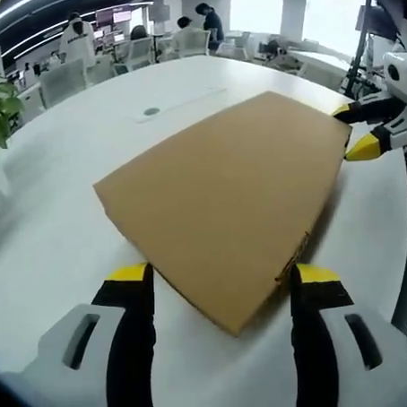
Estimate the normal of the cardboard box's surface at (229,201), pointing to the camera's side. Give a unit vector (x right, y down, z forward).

x=-0.03, y=-0.56, z=-0.83

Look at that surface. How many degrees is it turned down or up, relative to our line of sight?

up by 35°

